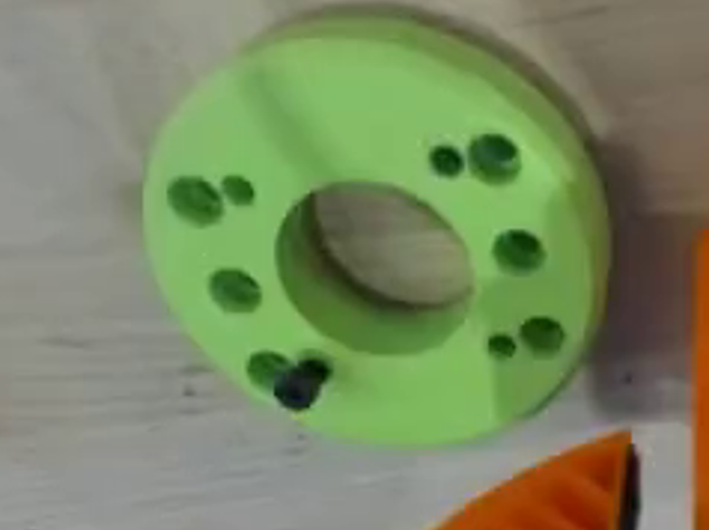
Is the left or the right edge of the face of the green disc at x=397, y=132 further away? left
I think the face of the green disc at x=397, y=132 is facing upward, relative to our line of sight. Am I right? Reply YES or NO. NO
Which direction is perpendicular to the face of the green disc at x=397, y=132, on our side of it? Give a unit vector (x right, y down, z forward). x=-0.27, y=0.45, z=-0.85
